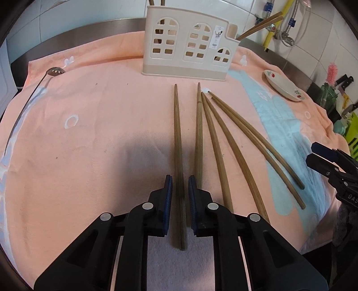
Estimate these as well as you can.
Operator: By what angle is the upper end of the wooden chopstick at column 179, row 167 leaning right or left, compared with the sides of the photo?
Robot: 3 degrees left
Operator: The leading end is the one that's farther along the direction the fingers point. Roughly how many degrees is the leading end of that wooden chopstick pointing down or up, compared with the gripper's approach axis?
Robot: 39 degrees up
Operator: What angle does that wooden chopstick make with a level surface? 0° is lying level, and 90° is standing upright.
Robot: 0 degrees
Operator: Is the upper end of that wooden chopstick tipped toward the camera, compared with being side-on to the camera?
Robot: no
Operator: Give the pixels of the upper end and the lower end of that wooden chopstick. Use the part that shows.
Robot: column 175, row 84 and column 184, row 250
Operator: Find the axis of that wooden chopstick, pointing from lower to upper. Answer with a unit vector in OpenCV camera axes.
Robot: [-0.04, -0.82, 0.58]
